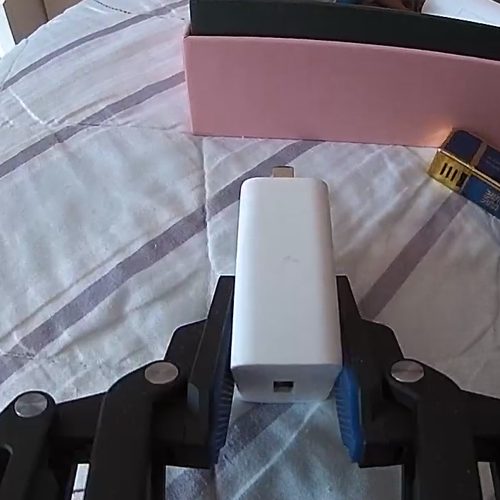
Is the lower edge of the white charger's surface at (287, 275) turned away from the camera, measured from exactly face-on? No
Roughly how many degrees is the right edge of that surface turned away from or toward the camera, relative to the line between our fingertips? 0°
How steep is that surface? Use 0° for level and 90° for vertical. 4°
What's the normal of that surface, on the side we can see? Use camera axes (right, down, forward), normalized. x=-0.04, y=-0.51, z=-0.86
